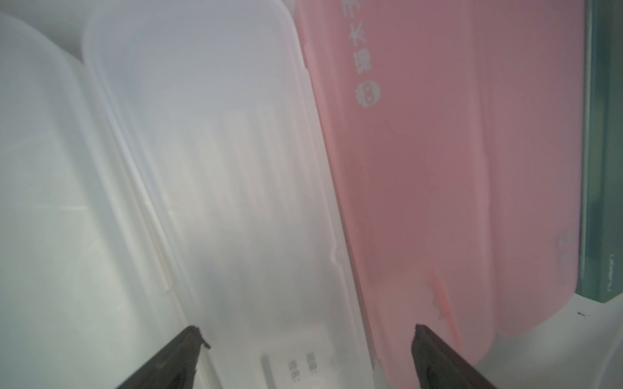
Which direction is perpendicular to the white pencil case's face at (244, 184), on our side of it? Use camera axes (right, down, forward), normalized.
x=0.20, y=0.13, z=-0.97
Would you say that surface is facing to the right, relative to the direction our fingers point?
yep
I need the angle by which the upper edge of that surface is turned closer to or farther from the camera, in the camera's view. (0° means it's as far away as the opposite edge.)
closer by 5 degrees
